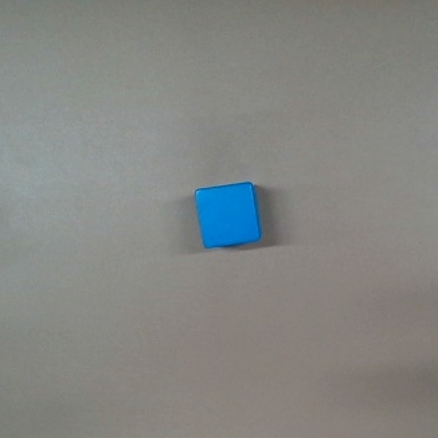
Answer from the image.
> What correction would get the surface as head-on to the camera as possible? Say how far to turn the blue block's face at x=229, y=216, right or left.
turn it 6 degrees right
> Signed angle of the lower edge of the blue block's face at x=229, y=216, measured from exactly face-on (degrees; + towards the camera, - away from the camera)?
-2
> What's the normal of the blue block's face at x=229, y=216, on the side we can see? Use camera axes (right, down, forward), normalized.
[-0.12, 0.04, -0.99]
